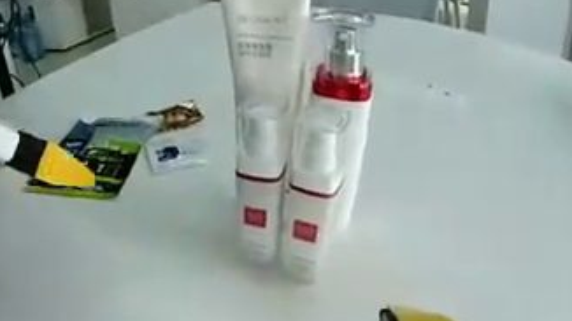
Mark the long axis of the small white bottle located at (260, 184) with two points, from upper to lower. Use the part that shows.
(260, 106) and (259, 262)
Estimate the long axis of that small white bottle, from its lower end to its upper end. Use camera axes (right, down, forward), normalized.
(0.03, -0.89, -0.46)
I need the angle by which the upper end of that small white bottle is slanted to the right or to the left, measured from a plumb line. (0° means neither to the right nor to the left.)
1° to the left
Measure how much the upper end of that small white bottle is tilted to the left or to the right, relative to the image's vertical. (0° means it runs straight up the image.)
0°
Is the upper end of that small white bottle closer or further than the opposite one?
Closer
